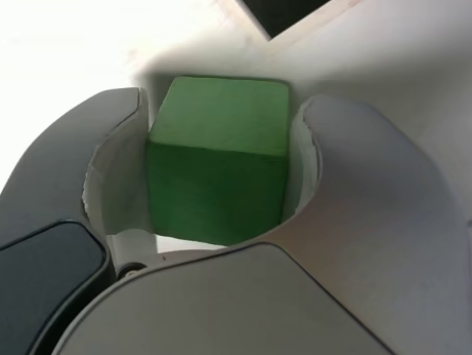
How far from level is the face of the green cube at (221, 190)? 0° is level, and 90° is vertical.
6°
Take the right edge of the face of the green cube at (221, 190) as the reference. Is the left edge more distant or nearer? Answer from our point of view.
More distant
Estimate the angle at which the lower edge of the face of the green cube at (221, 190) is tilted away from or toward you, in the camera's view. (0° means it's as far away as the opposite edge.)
38° away
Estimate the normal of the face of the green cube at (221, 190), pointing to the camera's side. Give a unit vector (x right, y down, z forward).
(-0.11, 0.58, -0.80)
